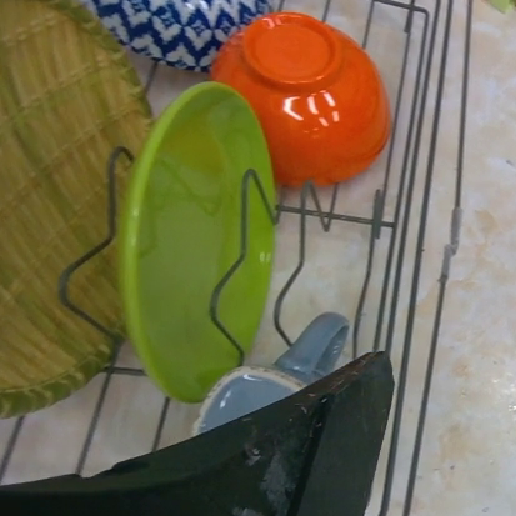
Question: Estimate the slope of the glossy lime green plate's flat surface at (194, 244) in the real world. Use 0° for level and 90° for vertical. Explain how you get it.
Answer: Normal (right, down, forward): x=0.93, y=0.07, z=-0.37
Up: x=-0.14, y=-0.40, z=-0.91
Result: 80 degrees

